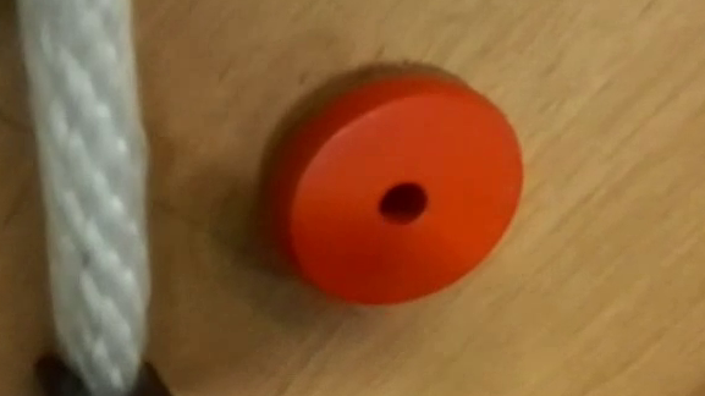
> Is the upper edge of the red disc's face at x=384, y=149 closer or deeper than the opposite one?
closer
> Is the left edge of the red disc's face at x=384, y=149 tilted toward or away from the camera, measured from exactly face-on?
toward
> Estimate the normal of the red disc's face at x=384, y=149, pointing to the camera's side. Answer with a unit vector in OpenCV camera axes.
(0.32, 0.38, -0.87)
